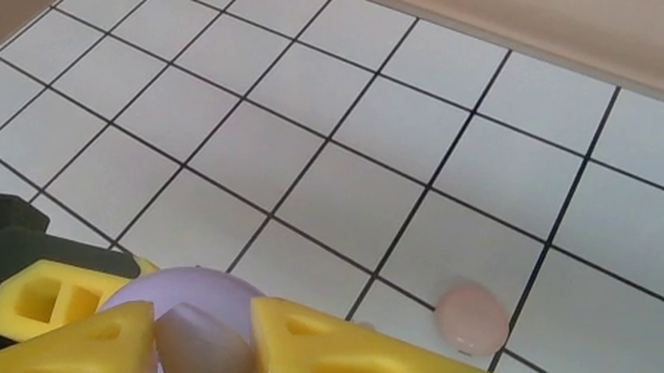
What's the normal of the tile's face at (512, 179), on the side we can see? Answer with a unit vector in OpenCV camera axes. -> (0.05, -0.54, -0.84)
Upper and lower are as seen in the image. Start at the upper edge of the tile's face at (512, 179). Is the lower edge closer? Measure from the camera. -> yes
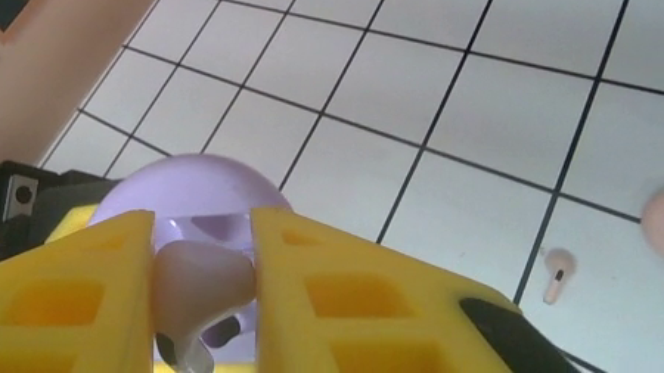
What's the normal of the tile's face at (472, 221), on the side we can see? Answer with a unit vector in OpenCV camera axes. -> (-0.31, -0.39, -0.87)
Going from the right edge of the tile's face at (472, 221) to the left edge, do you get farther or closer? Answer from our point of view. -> farther
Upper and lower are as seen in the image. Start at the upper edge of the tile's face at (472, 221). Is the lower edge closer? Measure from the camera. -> yes
